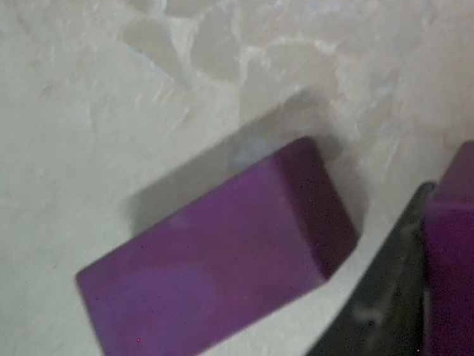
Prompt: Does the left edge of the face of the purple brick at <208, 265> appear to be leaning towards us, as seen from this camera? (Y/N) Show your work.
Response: Normal (right, down, forward): (-0.61, 0.31, -0.73)
Result: N

